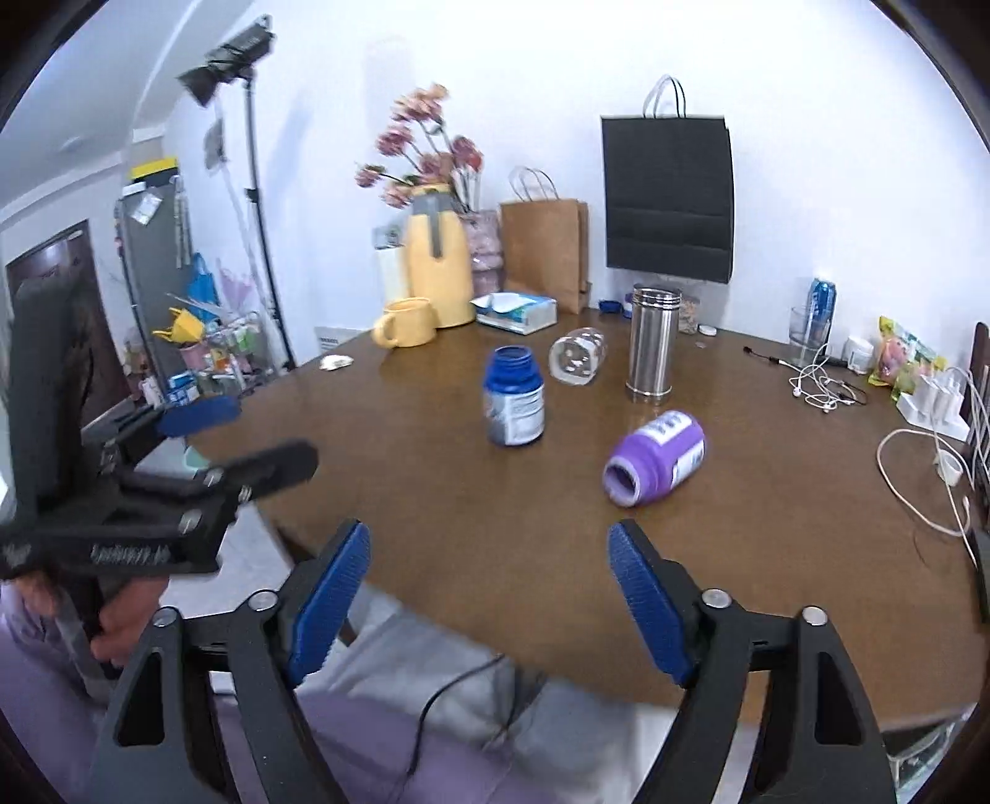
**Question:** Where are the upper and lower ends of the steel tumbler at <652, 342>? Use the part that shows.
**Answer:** <656, 286> and <645, 398>

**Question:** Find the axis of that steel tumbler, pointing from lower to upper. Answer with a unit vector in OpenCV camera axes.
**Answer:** x=-0.07, y=-0.87, z=-0.49

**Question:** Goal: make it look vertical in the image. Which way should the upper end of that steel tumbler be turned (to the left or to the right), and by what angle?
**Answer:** turn it 6 degrees left

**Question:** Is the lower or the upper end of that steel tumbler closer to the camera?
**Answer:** upper

